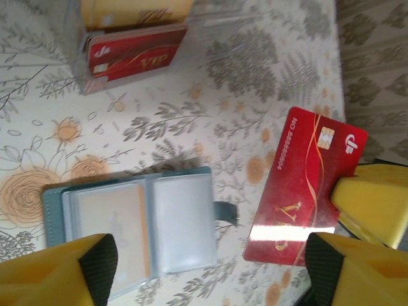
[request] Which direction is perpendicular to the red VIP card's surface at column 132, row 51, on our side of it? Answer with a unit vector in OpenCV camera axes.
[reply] (0.57, 0.82, -0.10)
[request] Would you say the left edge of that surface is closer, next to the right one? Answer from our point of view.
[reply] yes
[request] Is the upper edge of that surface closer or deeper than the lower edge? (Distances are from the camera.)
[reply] closer
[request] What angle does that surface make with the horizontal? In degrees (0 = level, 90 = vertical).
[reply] 64°
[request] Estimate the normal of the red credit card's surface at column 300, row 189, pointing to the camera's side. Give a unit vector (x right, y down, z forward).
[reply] (0.23, 0.17, -0.96)
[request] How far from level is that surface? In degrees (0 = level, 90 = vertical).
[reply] 28°
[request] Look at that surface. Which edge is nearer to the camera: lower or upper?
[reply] upper
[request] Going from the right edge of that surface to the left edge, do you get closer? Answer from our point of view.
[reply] yes
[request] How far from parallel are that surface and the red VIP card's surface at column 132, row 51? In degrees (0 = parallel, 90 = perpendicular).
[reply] 69°
